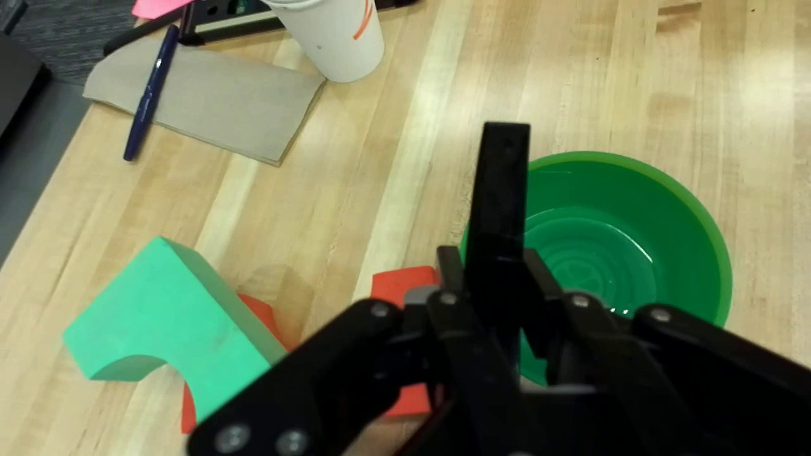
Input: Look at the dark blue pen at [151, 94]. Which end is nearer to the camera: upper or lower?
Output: The lower end
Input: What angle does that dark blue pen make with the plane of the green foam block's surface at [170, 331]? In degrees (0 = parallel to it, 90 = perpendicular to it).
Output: 0 degrees
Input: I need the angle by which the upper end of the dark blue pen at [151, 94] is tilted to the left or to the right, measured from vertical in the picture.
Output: To the right by 19 degrees
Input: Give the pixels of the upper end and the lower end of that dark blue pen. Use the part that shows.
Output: [175, 25] and [128, 161]
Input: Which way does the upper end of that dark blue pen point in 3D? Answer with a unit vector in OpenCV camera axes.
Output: x=0.12, y=-0.94, z=0.32
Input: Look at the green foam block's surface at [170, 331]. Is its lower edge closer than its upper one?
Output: Yes
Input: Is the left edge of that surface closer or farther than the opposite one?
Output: Farther
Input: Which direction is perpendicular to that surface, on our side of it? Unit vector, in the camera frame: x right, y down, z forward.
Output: x=-0.24, y=-0.34, z=-0.91
